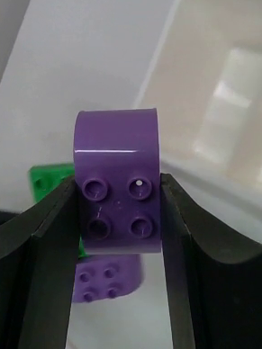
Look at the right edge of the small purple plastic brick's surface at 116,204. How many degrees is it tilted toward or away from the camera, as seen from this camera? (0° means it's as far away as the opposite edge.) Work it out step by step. Normal (right, down, forward): (-0.01, 0.23, -0.97)
Result: 3 degrees toward
